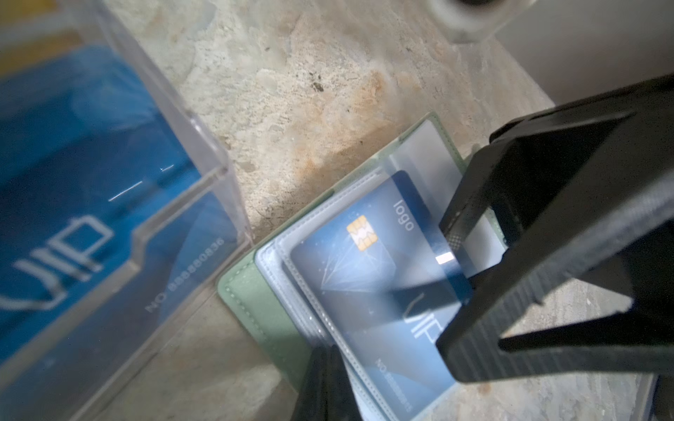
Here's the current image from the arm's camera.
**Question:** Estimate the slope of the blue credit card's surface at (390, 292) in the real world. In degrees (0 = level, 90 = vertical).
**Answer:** 26 deg

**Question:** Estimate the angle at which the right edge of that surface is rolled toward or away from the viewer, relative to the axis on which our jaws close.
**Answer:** Away from the viewer by 4 deg

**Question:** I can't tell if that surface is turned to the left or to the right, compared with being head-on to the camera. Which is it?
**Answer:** To the right

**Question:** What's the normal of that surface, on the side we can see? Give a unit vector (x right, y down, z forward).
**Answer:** x=0.13, y=0.02, z=-0.99

